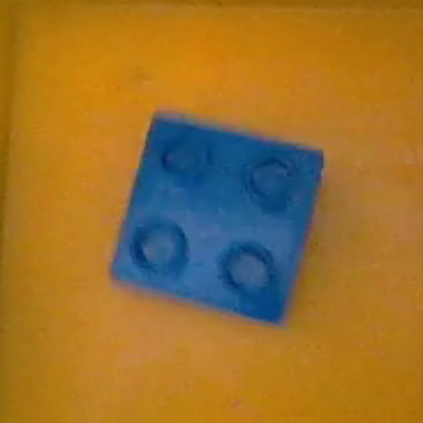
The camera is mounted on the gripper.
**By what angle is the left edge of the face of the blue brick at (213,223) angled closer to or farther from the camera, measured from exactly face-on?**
4° farther

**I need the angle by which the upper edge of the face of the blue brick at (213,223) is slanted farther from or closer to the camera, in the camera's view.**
3° farther

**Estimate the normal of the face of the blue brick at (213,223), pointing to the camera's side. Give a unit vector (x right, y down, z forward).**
[-0.08, -0.07, -0.99]

